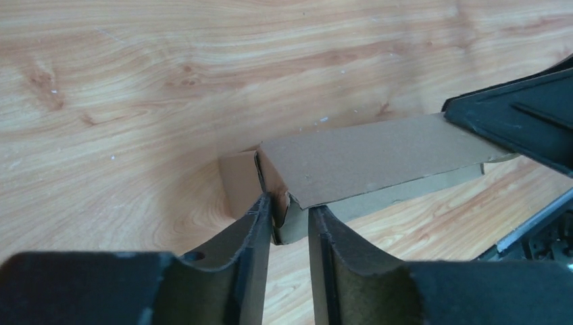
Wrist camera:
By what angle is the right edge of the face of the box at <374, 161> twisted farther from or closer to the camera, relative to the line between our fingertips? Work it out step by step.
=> Normal (right, down, forward): x=0.10, y=-0.73, z=-0.67
Line between the fingertips: x=1.00, y=0.01, z=-0.01
Result: 6 degrees farther
